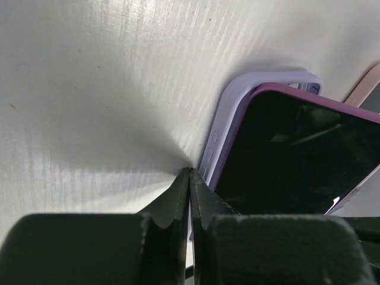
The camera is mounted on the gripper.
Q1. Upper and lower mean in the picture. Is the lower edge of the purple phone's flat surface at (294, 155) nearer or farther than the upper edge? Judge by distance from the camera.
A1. farther

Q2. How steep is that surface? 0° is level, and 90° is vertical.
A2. 34 degrees

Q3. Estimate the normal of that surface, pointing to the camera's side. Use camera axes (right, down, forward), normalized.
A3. [-0.05, 0.61, -0.79]

